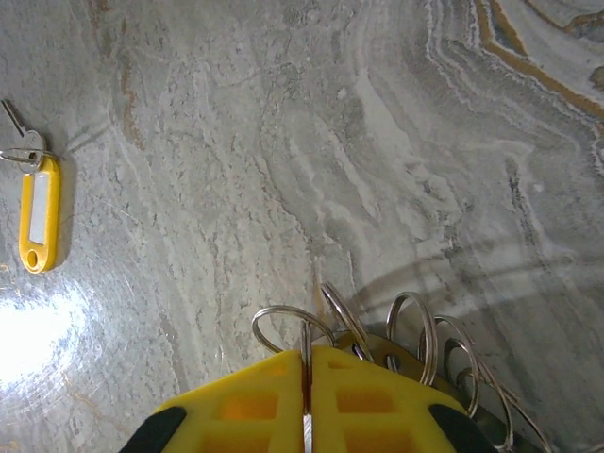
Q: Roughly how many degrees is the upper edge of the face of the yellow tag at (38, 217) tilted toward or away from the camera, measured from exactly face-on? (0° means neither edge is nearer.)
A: 1° away from the camera.
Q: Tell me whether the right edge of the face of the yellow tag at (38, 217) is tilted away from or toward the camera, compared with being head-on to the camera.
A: Toward the camera.
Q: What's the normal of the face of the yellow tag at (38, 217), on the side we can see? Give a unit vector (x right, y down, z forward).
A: (-0.44, 0.01, -0.90)
